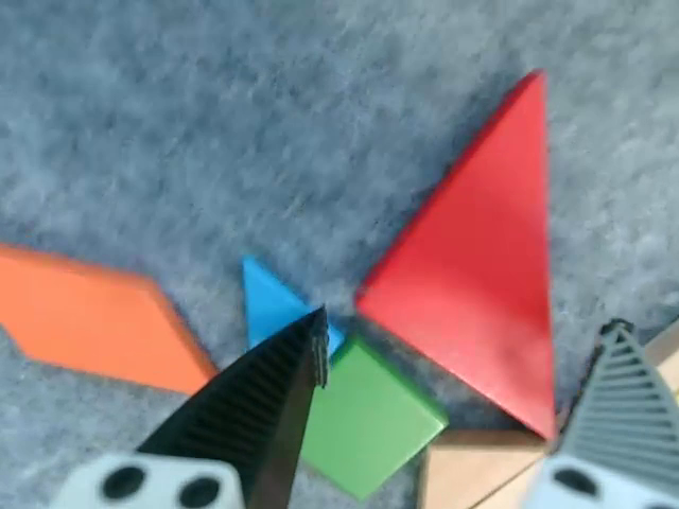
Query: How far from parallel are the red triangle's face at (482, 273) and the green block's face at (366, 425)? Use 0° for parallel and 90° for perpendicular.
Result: 2 deg.
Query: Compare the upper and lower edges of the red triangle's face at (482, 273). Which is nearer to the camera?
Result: Upper.
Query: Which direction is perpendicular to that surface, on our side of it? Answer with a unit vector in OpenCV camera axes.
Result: (0.02, 0.23, -0.97)
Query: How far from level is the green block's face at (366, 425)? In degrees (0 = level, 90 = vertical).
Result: 1 deg.
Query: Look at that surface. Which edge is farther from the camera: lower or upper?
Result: Lower.
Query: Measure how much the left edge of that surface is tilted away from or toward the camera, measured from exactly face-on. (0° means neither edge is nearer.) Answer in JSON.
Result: {"direction": "toward", "degrees": 6}
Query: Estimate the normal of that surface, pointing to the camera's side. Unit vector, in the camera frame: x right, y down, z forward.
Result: (0.04, 0.25, -0.97)
